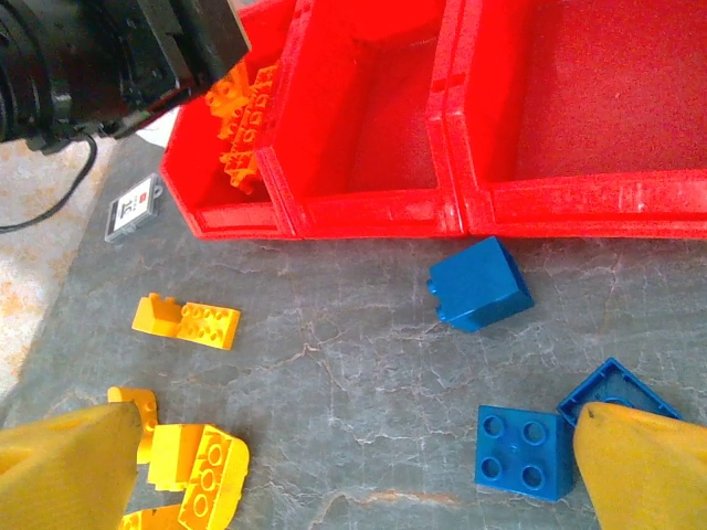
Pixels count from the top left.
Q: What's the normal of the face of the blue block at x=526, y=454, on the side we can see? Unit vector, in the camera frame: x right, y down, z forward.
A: [-0.54, -0.34, -0.77]
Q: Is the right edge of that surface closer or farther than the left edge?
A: closer
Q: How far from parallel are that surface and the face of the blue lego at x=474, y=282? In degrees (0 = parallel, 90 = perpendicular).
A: 3 degrees
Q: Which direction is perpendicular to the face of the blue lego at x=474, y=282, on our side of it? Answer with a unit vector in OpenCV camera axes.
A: [-0.56, -0.29, -0.78]
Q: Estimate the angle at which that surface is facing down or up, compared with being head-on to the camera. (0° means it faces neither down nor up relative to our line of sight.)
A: up by 16 degrees
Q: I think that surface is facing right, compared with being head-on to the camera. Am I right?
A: no
